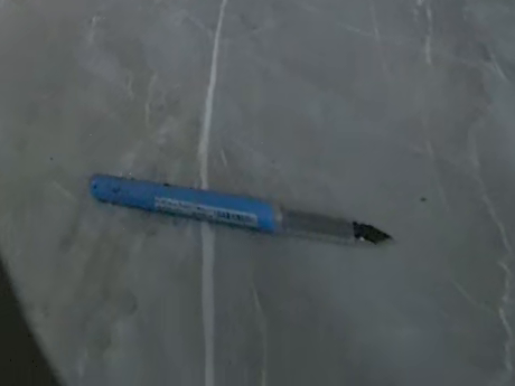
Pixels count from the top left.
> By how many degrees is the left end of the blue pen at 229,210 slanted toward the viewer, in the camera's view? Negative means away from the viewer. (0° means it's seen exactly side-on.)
0
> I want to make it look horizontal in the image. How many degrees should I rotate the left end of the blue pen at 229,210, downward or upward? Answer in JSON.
{"turn": "down", "degrees": 10}
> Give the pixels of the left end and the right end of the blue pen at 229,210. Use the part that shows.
90,185 and 390,238
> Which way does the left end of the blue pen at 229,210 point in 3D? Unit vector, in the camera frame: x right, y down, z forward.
(-1.00, -0.03, -0.03)
